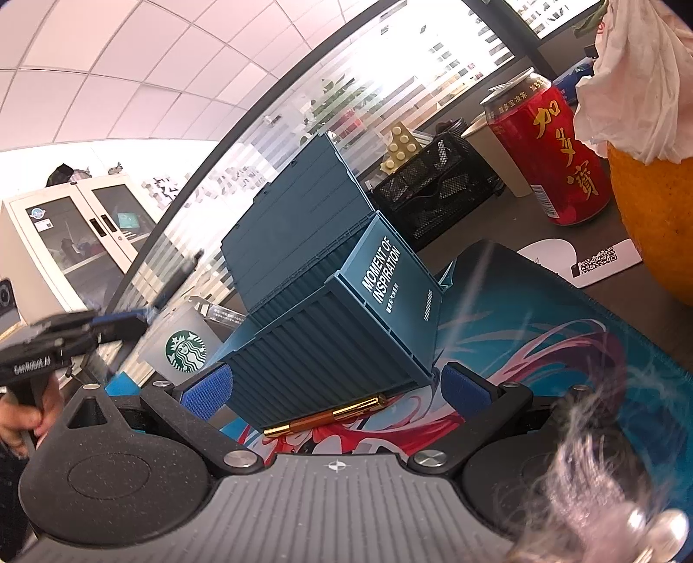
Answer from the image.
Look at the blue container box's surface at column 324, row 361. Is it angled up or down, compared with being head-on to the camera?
down

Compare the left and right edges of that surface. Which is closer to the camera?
the right edge

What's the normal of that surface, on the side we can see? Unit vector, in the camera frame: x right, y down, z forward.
[-0.30, 0.51, -0.80]

